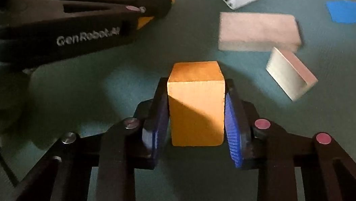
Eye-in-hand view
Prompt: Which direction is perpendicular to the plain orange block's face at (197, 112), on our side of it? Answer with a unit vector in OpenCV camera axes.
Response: (-0.10, 0.46, -0.88)

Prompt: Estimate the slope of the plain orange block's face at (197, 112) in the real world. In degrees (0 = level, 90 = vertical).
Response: 49 degrees

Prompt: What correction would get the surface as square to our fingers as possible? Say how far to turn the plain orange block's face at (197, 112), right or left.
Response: turn it right by 1 degree

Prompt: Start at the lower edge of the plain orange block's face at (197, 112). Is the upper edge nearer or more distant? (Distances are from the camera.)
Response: nearer

